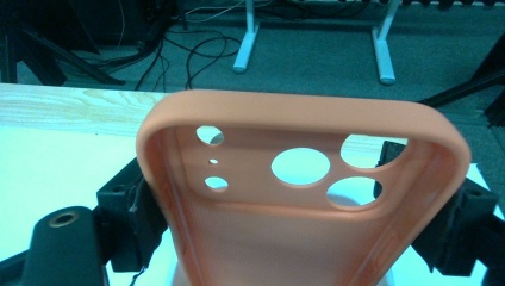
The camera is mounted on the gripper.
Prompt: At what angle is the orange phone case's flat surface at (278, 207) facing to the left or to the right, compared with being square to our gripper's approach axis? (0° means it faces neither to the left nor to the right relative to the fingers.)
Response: 6° left.

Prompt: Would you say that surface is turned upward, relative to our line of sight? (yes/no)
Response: No.

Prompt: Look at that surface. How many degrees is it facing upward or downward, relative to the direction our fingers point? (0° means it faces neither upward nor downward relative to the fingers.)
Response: 17° down.

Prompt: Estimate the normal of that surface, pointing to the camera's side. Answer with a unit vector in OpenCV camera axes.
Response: [-0.09, 0.57, -0.81]

